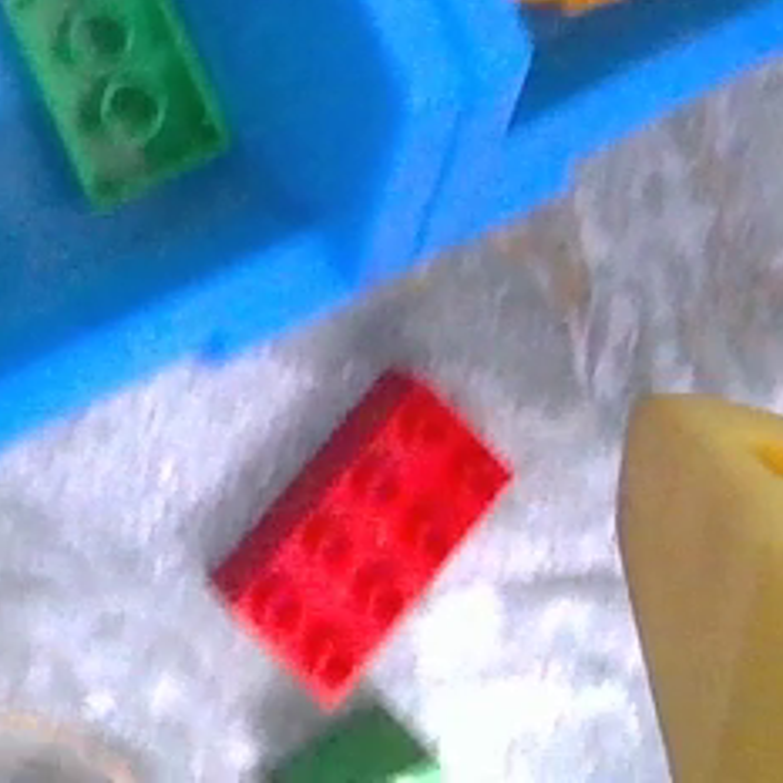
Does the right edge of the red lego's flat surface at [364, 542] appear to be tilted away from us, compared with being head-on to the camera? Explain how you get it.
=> Normal (right, down, forward): (0.37, 0.14, -0.92)
Result: Yep
